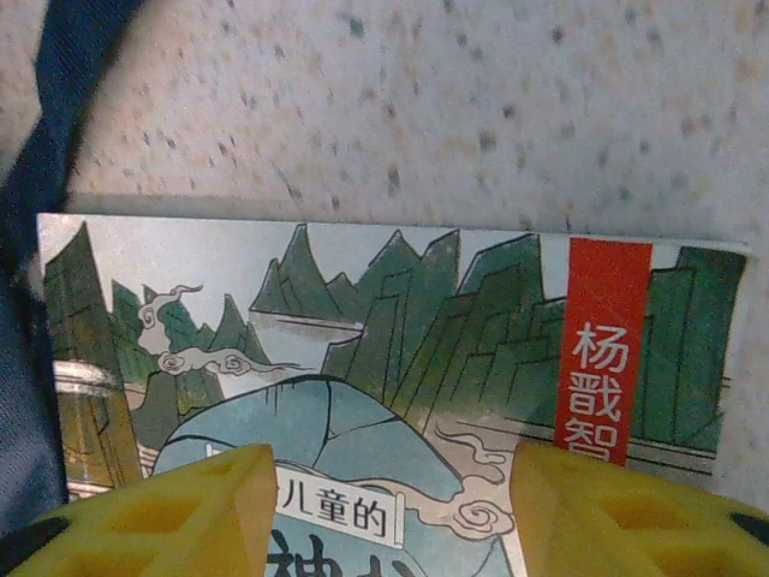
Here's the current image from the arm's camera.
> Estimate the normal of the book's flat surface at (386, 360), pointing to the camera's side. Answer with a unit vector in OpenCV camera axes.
x=-0.38, y=0.15, z=-0.91
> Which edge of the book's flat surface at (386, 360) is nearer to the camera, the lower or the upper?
upper
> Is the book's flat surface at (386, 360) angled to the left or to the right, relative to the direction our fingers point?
left
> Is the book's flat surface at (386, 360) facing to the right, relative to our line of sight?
no
